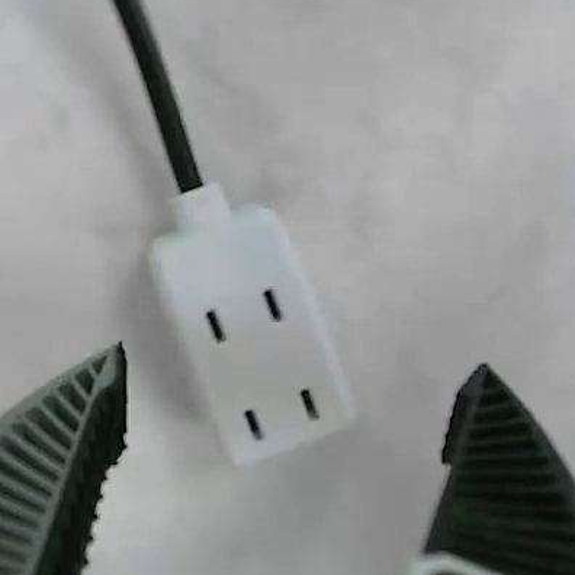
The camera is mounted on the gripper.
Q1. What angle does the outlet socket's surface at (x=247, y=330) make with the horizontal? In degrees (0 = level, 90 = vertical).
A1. 2°

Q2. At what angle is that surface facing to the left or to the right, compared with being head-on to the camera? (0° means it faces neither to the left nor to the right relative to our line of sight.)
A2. to the right by 9°

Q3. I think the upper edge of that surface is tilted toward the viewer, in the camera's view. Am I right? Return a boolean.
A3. true

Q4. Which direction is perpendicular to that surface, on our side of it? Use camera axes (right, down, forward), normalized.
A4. x=0.21, y=0.29, z=-0.93

